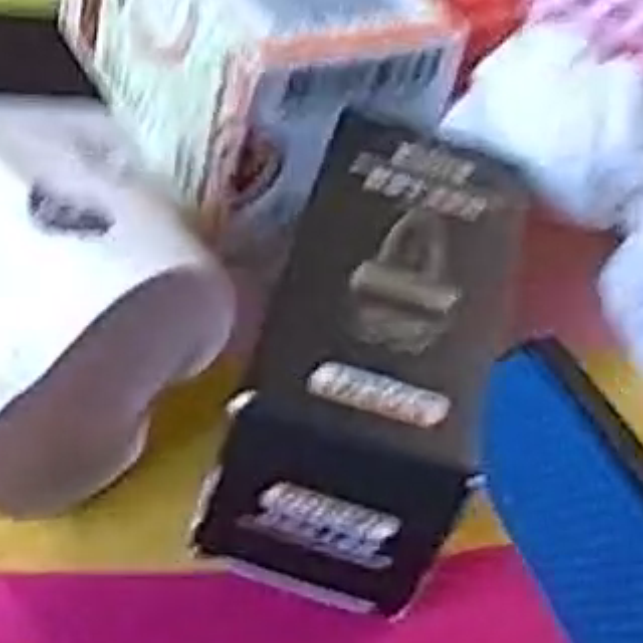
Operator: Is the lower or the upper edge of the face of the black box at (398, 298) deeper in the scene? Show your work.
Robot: Normal (right, down, forward): [0.25, -0.68, -0.69]
Result: upper
